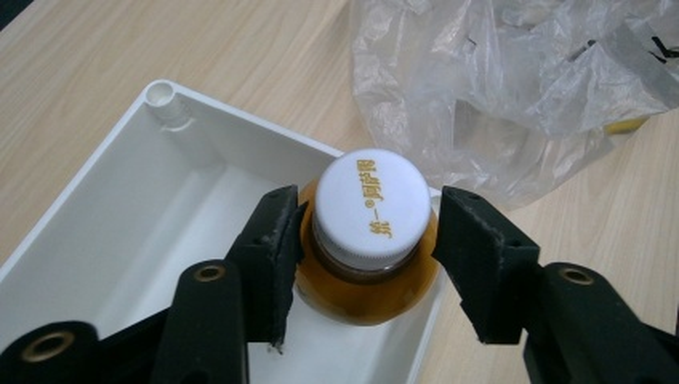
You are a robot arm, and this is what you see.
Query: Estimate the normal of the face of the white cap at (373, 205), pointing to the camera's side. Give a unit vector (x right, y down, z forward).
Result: x=0.00, y=-0.37, z=-0.93
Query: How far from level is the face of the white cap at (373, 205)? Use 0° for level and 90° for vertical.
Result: 1 deg
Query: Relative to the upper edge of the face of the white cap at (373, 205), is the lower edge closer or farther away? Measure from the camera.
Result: Closer
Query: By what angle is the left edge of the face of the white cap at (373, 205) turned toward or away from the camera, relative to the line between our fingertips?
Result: 0 deg
